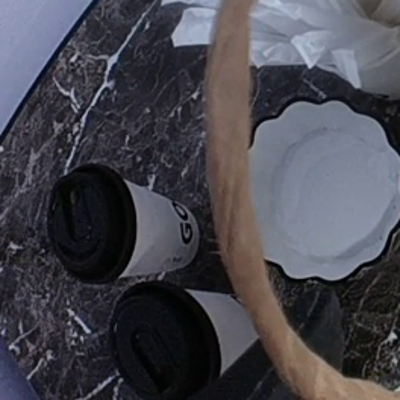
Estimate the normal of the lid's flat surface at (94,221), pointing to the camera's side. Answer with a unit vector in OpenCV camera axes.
[-0.54, -0.08, -0.83]
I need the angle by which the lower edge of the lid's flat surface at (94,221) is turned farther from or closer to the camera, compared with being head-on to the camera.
4 deg closer to the camera
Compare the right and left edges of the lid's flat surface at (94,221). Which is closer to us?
the right edge
